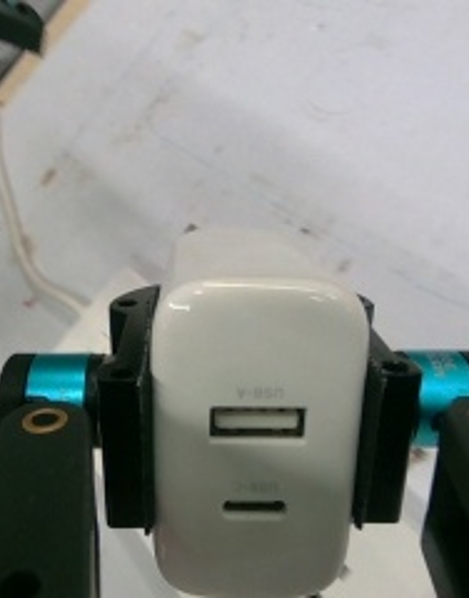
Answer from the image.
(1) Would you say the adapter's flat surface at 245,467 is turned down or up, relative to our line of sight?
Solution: Down.
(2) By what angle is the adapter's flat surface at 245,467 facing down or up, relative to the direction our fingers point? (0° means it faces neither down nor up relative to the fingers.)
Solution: Up by 4 deg.
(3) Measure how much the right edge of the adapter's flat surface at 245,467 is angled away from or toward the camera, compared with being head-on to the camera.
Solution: Away by 5 deg.
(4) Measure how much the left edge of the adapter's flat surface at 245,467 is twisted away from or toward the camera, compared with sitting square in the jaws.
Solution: Away by 2 deg.
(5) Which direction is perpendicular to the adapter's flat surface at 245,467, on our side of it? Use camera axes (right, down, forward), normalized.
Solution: [0.07, 0.23, -0.97]
